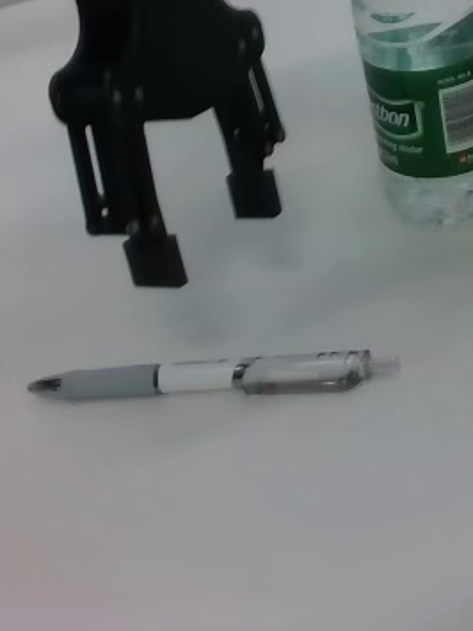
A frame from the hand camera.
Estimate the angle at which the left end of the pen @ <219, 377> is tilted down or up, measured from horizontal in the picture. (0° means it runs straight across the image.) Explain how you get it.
Ends: left <29, 387>; right <399, 368>
Result: 3 degrees down
